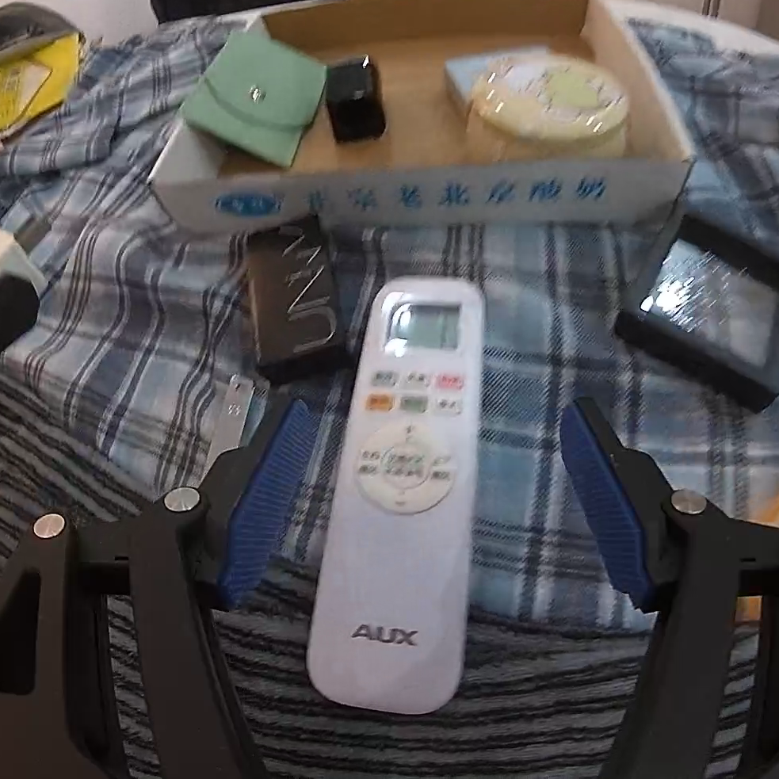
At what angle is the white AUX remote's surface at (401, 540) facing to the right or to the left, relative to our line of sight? 8 degrees left
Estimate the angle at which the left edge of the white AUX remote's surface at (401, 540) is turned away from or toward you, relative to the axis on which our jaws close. 5 degrees away
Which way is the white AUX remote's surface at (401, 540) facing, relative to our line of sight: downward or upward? up
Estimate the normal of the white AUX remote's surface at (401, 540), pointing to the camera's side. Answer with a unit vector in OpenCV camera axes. (-0.14, -0.48, -0.86)
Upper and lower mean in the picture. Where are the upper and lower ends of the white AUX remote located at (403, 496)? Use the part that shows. (429, 276) and (378, 710)
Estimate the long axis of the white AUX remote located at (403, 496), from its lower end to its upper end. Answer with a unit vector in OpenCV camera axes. (0.13, -0.88, 0.46)
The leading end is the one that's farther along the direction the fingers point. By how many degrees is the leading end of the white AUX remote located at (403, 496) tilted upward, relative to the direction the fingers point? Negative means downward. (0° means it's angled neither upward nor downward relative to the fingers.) 34
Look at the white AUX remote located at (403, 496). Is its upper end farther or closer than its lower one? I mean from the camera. farther
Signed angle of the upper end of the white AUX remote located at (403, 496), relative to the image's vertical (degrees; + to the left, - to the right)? -7
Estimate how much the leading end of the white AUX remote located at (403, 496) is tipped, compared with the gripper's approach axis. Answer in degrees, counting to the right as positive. 6
